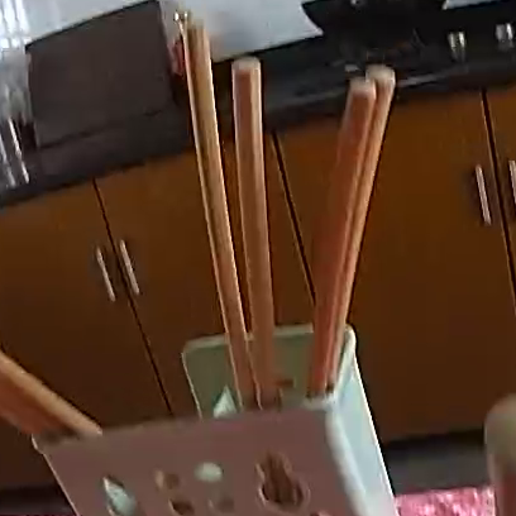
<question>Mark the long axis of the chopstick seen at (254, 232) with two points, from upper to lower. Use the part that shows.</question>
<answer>(247, 58) and (270, 407)</answer>
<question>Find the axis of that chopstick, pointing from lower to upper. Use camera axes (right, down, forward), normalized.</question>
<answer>(-0.07, -0.83, -0.55)</answer>
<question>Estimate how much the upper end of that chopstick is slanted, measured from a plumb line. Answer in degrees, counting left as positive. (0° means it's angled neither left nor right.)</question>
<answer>-9</answer>
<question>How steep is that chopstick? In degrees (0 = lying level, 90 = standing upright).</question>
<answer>69 deg</answer>
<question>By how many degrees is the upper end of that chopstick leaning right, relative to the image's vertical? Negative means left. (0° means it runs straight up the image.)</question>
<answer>-4</answer>
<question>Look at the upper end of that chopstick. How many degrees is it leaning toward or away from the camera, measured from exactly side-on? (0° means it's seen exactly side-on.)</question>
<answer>toward the camera by 34 deg</answer>
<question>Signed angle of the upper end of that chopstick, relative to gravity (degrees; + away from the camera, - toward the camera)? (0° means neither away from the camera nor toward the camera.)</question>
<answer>-19</answer>
